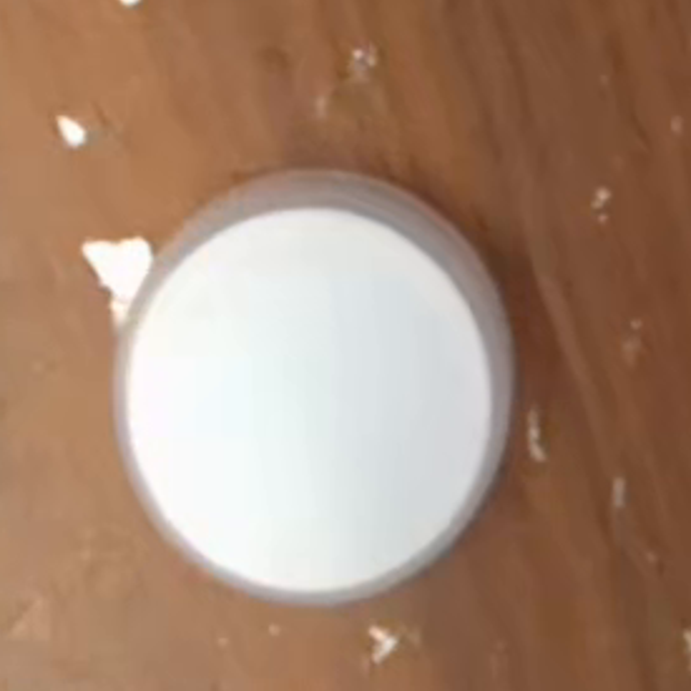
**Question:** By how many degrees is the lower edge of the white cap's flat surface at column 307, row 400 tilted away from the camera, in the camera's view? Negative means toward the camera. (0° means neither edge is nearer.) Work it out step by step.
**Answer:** Normal (right, down, forward): [0.07, 0.14, -0.99]
Result: 10

